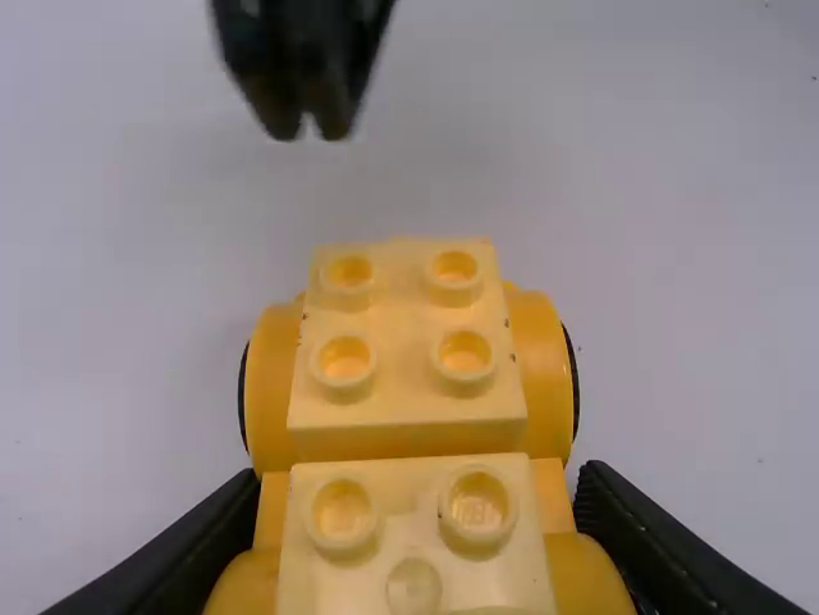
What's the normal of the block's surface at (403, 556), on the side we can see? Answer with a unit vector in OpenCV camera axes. x=0.00, y=-0.61, z=-0.79
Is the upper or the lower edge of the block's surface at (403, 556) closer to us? Lower.
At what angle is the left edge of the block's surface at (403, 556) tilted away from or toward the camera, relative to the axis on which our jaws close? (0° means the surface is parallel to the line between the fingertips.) Toward by 2°.
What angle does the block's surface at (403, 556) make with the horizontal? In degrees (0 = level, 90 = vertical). 2°.
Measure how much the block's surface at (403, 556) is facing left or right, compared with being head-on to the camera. 0°.
